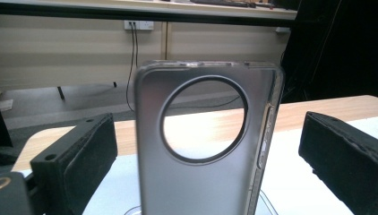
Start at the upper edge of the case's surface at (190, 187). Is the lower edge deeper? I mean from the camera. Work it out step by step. Normal (right, down, forward): (0.29, 0.42, -0.86)
Result: Yes.
